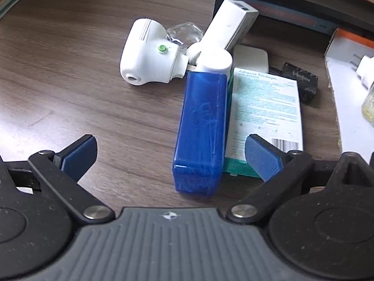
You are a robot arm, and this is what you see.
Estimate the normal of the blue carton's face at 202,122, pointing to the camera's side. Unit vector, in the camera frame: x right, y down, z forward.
[-0.01, -0.47, -0.88]
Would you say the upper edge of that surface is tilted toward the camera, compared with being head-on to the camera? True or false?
false
